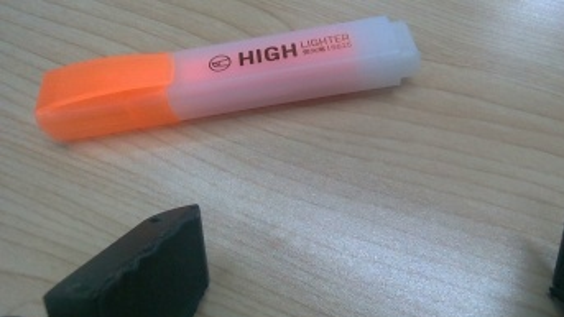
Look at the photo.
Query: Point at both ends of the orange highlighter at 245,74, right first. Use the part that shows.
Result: 419,45 and 31,110
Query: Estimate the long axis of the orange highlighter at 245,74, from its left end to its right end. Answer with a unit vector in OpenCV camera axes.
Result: x=0.98, y=-0.20, z=-0.06
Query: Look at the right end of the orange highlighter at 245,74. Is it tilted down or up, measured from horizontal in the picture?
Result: Up.
